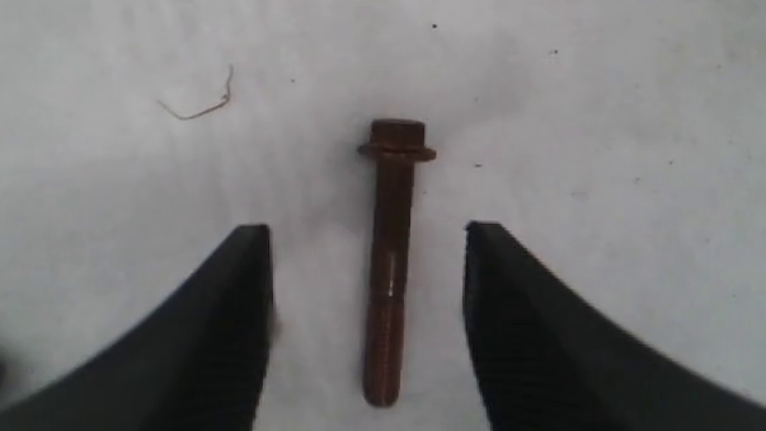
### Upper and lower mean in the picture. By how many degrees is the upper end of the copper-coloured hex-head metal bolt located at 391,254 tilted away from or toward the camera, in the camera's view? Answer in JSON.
{"direction": "toward", "degrees": 14}

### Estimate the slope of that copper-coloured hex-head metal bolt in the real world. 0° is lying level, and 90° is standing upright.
3°

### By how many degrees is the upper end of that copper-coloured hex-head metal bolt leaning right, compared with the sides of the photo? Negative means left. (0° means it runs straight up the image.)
5

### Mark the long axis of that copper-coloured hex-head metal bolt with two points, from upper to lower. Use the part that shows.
401,119 and 378,406

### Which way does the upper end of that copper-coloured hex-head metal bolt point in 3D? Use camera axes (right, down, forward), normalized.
[0.09, -0.98, -0.17]

